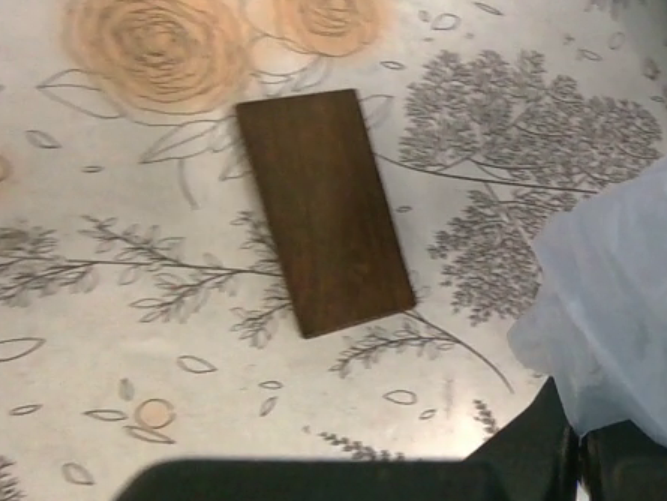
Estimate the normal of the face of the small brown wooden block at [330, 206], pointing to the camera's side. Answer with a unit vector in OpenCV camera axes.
x=0.06, y=-0.08, z=-0.99
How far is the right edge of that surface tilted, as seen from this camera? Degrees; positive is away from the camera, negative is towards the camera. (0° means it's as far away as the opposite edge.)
4
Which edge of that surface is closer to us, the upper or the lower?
the lower edge
